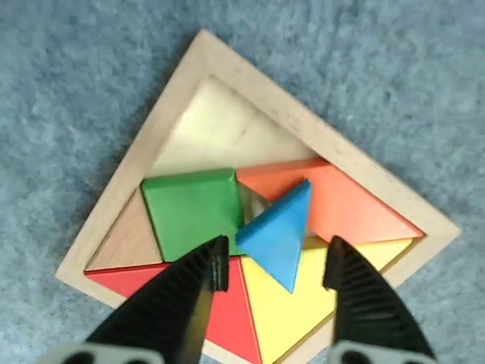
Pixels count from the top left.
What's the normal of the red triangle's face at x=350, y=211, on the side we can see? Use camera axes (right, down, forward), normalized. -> [-0.06, 0.42, -0.90]
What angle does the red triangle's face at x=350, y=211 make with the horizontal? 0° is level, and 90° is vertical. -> 0°.
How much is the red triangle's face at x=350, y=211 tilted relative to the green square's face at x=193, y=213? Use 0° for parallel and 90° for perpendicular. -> 1°.
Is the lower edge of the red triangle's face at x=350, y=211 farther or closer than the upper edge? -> Farther.
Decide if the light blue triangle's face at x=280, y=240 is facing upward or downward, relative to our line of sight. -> Down.
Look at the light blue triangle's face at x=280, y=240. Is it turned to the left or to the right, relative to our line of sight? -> Right.
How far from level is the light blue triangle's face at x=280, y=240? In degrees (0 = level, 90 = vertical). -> 13°.
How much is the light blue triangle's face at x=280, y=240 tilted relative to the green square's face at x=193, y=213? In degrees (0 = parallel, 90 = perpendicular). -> 14°.
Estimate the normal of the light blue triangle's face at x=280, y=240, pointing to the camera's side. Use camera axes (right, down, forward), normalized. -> [0.13, 0.29, -0.95]
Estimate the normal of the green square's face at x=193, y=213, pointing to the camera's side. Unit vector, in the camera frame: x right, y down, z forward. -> [-0.05, 0.43, -0.90]
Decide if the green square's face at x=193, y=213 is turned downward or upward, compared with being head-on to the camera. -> Down.
